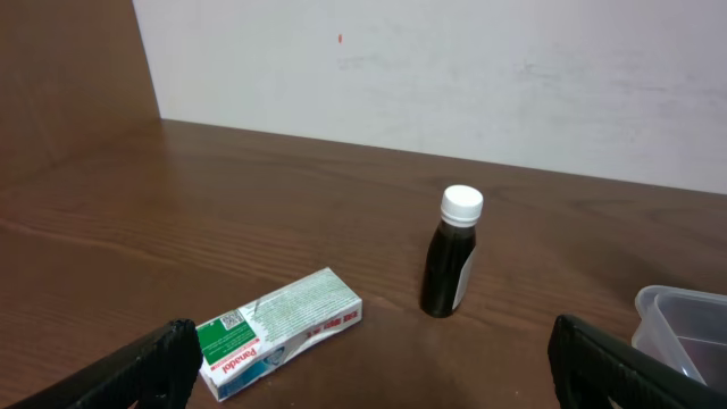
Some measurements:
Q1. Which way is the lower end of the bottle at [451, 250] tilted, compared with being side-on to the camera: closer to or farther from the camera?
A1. farther from the camera

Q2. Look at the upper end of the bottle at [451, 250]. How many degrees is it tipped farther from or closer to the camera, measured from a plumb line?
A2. 4° farther from the camera

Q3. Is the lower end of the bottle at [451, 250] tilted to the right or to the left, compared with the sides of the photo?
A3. to the left

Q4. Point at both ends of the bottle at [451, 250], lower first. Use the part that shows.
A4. [437, 317] and [464, 185]

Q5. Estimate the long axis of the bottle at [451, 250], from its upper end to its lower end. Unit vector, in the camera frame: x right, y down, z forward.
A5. (-0.05, 0.88, 0.47)

